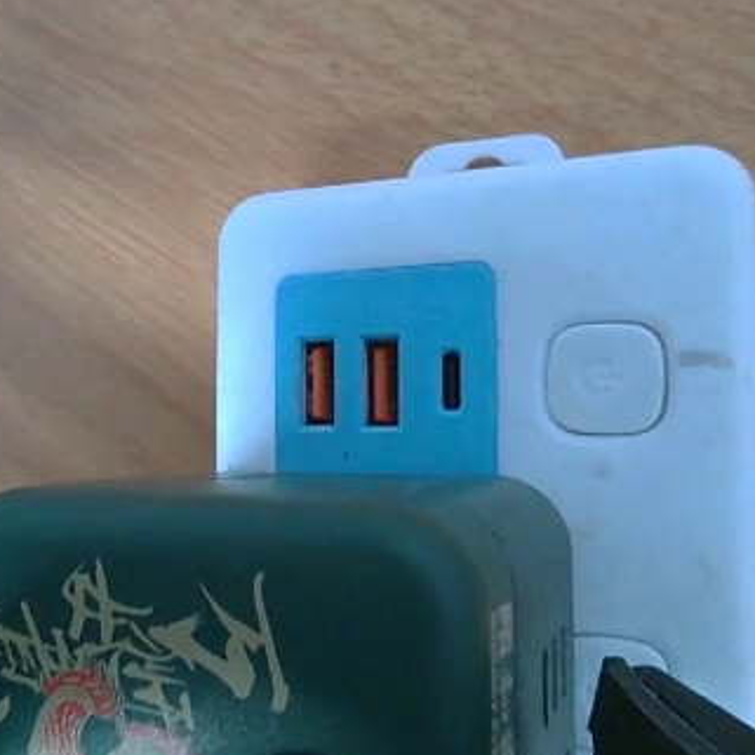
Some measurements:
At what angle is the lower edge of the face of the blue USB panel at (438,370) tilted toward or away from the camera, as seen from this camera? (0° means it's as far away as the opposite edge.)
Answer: 3 deg toward the camera.
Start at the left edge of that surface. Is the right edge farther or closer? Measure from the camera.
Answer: Closer.
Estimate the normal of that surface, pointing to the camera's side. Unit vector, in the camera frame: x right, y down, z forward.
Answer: x=-0.31, y=-0.05, z=-0.95
